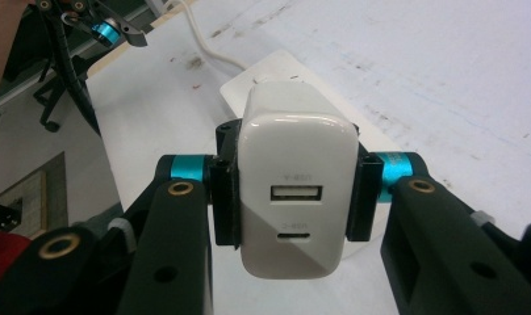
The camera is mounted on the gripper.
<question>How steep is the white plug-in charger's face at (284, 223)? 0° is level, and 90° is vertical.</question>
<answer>57 degrees</answer>
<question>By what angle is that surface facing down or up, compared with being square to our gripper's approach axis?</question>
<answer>4 degrees down</answer>
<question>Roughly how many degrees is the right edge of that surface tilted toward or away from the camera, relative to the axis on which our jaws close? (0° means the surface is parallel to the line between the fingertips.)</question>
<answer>1 degree toward the camera</answer>
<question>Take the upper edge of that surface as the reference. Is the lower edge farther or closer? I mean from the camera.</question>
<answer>farther</answer>
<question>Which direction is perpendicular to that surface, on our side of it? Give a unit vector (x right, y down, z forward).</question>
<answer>(0.00, 0.37, -0.93)</answer>
